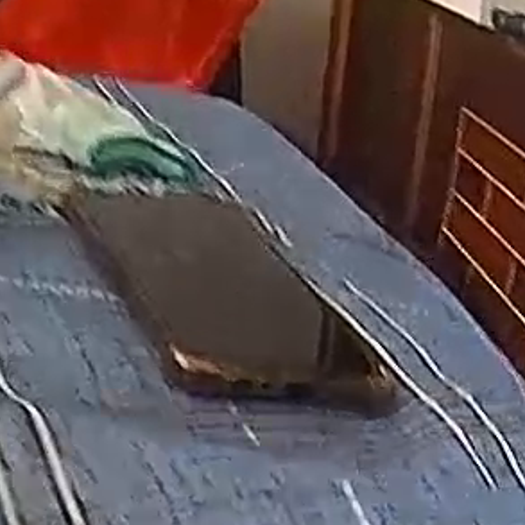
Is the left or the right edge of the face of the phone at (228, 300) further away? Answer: Right.
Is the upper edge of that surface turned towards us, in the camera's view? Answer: No.
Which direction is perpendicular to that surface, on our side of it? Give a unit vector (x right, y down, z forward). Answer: x=0.20, y=-0.92, z=-0.34
